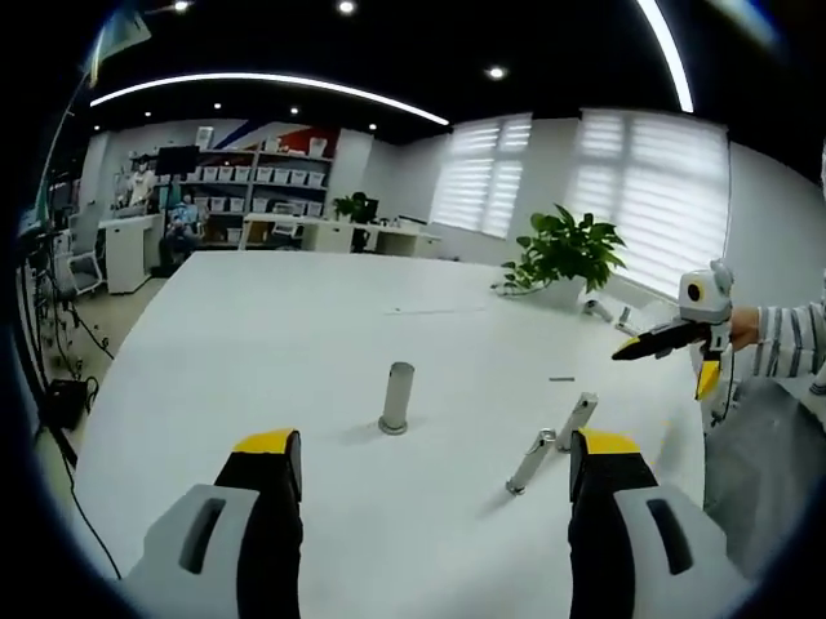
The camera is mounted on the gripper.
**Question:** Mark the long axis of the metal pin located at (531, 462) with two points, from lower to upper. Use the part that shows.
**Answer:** (511, 493) and (550, 429)

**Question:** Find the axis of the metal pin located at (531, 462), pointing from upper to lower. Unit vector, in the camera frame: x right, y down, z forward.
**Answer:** x=-0.15, y=0.93, z=0.32

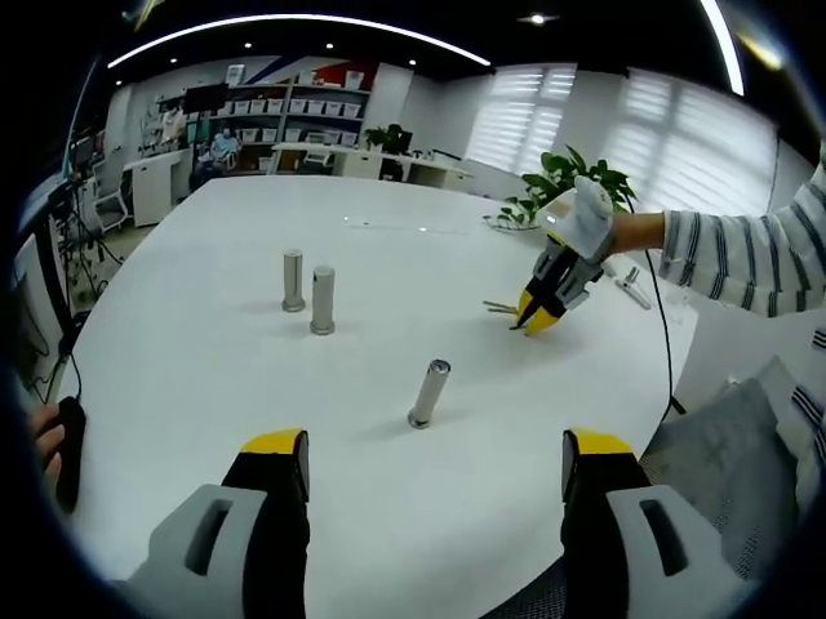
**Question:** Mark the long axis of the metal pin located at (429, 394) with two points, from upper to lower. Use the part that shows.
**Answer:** (443, 360) and (414, 428)

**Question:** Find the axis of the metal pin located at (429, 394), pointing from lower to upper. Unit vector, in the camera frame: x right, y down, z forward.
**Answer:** x=0.22, y=-0.80, z=-0.56

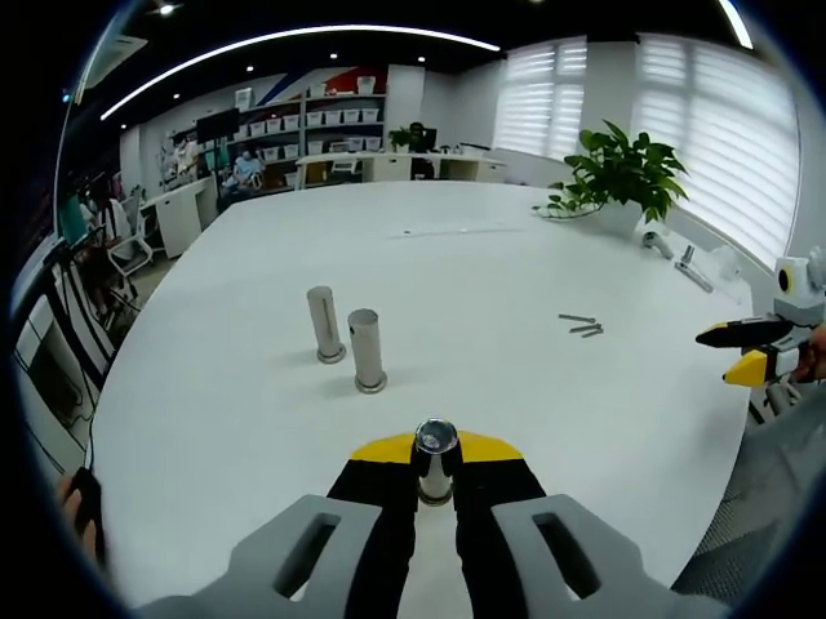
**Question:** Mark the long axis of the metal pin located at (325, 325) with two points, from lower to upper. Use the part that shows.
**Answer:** (333, 363) and (318, 286)

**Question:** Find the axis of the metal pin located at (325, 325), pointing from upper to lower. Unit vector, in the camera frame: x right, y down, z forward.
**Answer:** x=-0.04, y=0.81, z=0.58

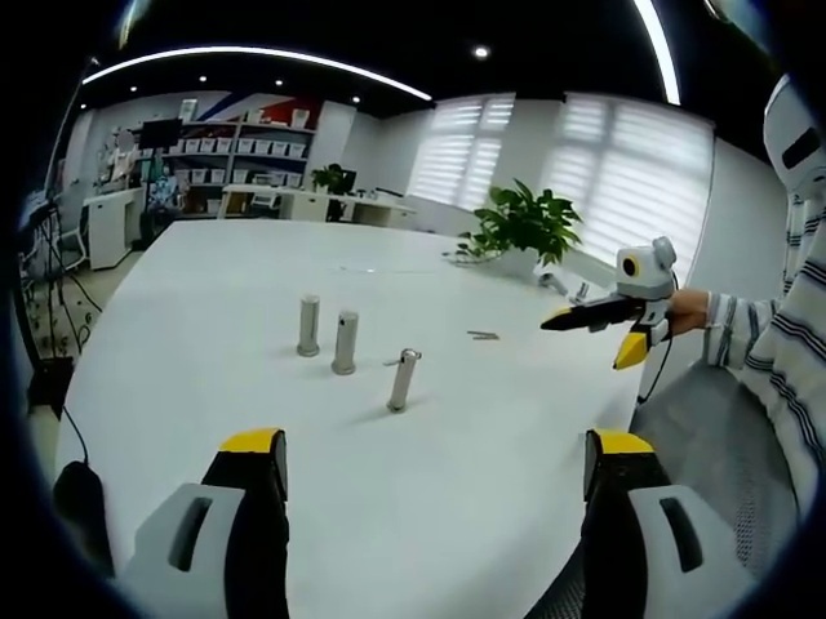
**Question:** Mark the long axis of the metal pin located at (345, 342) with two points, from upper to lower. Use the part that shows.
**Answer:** (349, 311) and (342, 374)

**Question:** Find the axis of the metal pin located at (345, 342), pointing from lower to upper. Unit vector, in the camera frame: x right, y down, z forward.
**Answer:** x=0.22, y=-0.89, z=-0.40

